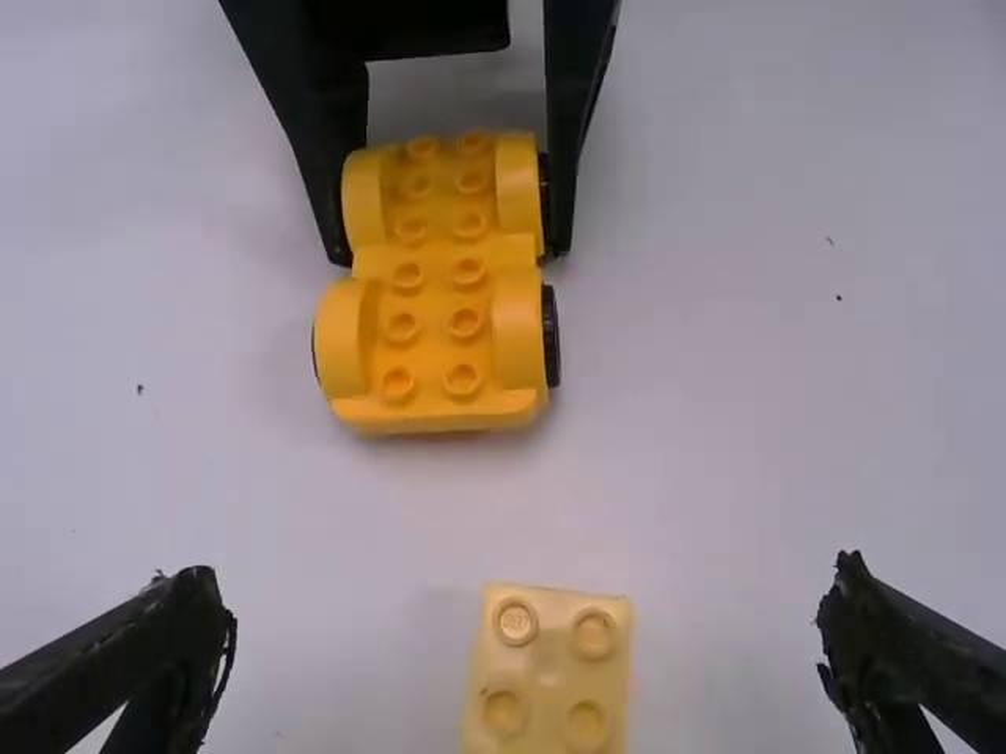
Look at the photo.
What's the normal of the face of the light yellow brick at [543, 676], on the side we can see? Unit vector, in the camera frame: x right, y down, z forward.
[-0.08, -0.34, -0.94]
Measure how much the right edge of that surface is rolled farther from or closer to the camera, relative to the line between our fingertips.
Closer by 3°
